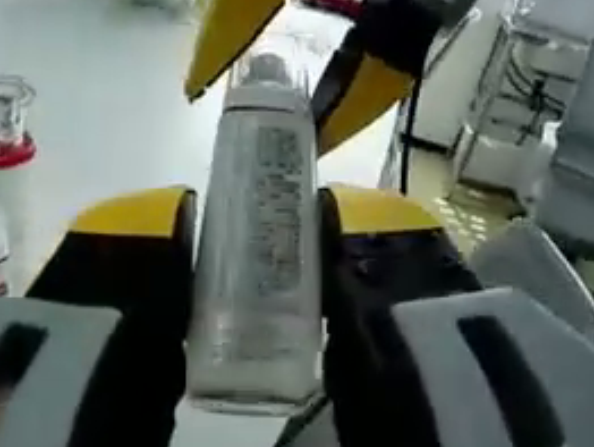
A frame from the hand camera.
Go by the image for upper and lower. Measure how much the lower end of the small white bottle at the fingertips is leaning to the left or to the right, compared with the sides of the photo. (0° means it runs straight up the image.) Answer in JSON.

{"direction": "left", "degrees": 5}

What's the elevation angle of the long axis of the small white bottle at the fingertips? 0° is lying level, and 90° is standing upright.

15 deg

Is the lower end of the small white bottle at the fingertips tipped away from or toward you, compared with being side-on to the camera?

Toward

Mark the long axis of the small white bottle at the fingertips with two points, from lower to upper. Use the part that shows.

(x=244, y=412) and (x=273, y=48)

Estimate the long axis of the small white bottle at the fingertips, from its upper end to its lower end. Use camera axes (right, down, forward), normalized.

(0.00, 0.82, -0.58)

